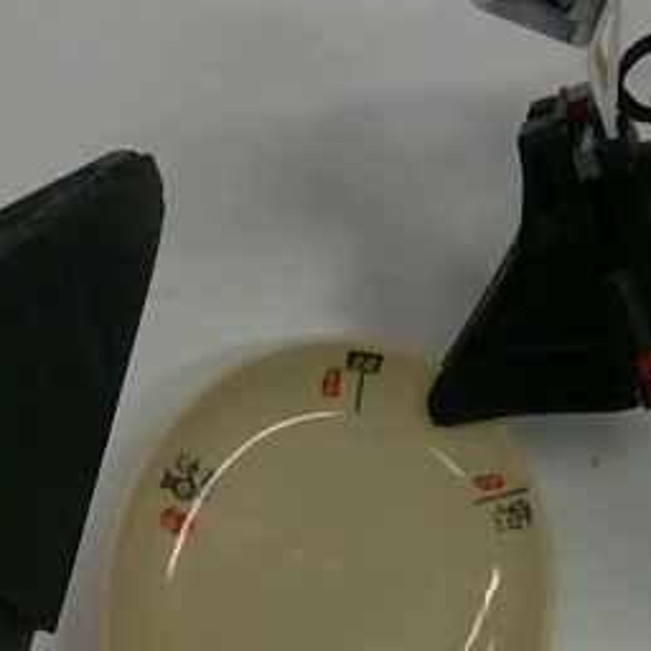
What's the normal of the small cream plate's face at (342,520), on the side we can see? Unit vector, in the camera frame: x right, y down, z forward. [0.26, -0.25, -0.93]
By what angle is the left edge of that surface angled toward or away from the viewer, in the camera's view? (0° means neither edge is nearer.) 16 degrees toward.
